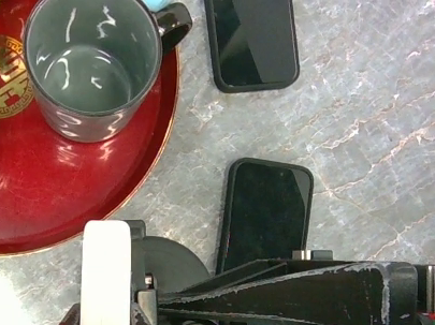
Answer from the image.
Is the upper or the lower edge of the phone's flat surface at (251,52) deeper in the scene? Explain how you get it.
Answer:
Normal (right, down, forward): [0.34, -0.20, -0.92]
Result: The upper edge
